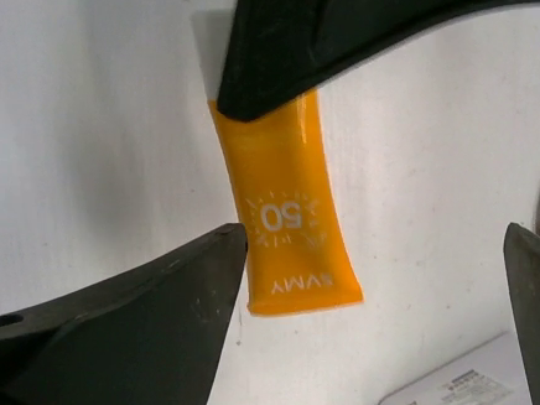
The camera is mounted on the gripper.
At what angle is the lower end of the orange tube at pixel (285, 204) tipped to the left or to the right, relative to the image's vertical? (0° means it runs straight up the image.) to the right by 12°
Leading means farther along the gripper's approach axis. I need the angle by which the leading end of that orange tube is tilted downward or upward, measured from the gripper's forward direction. upward by 64°
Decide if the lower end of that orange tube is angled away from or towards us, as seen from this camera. away from us
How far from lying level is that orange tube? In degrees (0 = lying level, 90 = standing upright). 11°
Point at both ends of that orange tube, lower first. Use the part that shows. (308, 316) and (262, 91)
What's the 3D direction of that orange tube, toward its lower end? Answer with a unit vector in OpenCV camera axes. (0.20, 0.89, 0.41)
